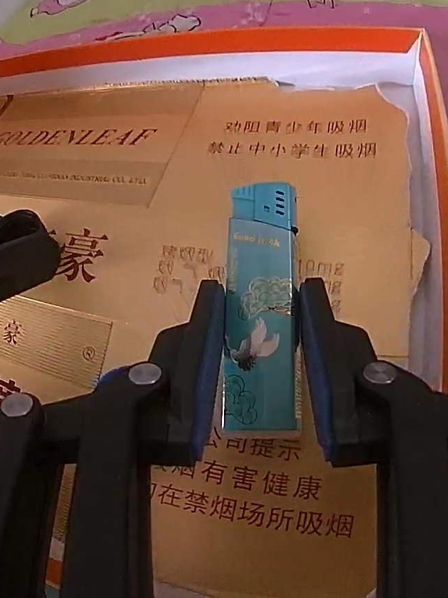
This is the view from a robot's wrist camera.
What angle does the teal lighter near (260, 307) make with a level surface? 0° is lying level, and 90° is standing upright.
6°
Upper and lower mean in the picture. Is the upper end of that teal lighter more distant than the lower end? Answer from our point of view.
Yes
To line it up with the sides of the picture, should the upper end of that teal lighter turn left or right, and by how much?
Turn it left by 2°
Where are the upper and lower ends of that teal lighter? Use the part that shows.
(264, 182) and (256, 431)
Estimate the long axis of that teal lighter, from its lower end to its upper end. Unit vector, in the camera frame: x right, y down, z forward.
(0.07, -0.96, 0.28)
